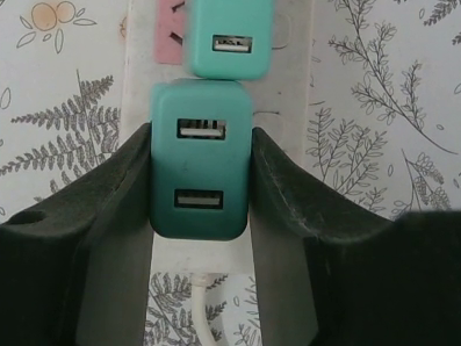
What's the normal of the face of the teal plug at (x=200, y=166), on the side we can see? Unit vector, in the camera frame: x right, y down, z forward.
[0.10, 0.18, -0.98]
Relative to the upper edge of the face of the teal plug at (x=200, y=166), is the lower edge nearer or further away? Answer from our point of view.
Further away.
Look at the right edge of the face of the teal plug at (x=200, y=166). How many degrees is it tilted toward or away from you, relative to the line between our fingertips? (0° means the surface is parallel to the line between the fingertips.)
Away from me by 3°.
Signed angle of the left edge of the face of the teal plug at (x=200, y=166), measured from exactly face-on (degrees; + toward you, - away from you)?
2
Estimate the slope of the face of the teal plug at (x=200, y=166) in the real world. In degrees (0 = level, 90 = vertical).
4°.
